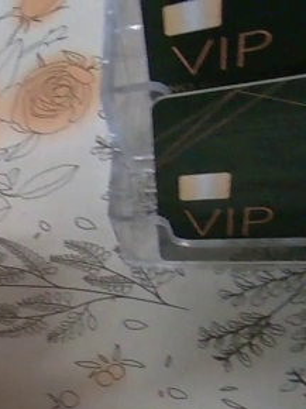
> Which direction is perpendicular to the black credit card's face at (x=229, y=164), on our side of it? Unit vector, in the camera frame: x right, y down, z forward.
[-0.08, 0.66, -0.74]
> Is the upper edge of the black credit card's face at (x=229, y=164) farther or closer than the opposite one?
Closer
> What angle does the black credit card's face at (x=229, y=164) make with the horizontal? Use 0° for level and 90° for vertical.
60°
